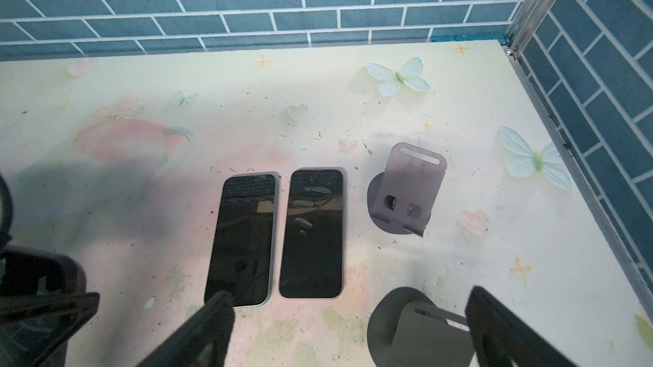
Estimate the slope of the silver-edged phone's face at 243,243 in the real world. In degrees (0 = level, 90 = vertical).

1 degree.

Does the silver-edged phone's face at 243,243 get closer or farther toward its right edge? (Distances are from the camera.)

Closer.

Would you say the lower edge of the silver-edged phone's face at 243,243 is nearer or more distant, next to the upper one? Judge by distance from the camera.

Nearer.

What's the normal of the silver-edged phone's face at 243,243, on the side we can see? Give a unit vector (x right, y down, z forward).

[-0.07, -0.41, -0.91]

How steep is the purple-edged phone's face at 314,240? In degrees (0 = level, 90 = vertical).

2 degrees.

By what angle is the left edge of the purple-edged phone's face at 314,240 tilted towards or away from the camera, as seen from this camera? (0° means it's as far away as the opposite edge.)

9 degrees away.

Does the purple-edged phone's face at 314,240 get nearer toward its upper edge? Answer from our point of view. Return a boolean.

False

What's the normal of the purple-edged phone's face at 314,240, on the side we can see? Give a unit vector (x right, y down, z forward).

[-0.11, -0.41, -0.91]

